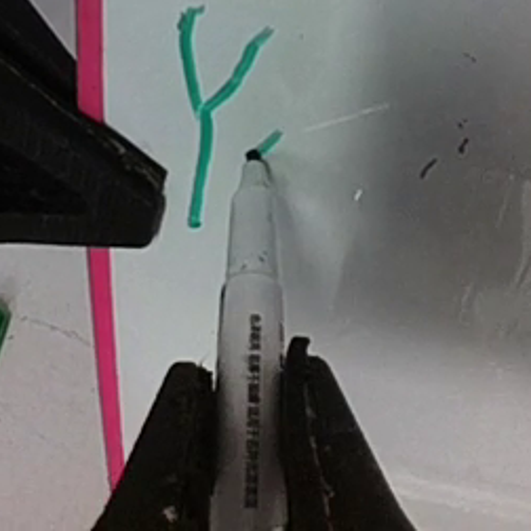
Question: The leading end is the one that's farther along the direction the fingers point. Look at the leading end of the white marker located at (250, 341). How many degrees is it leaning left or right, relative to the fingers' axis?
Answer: Right by 2 deg

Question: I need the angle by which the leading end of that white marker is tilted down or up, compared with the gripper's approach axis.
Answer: Down by 2 deg

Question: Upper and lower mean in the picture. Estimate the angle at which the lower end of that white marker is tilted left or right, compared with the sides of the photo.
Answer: Left by 2 deg

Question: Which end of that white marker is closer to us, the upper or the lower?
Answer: Lower

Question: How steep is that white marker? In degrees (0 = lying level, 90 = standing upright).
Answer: 27 deg

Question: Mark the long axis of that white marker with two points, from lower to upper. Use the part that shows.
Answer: (244, 530) and (255, 152)

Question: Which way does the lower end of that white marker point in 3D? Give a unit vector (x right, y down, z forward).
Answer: x=0.00, y=0.69, z=-0.72

